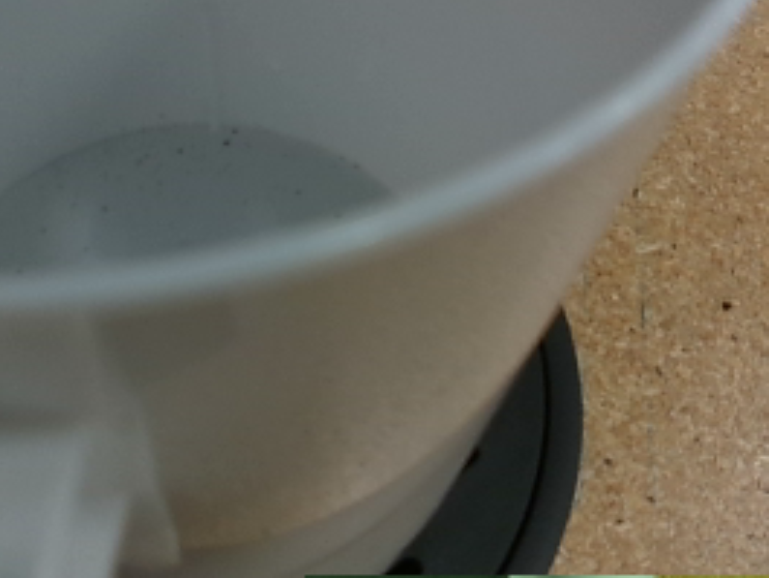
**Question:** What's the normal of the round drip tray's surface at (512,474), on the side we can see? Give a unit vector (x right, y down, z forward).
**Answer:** [0.13, -0.53, -0.84]

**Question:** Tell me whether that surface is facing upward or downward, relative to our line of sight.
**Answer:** Up.

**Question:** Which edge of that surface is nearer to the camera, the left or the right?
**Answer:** Left.

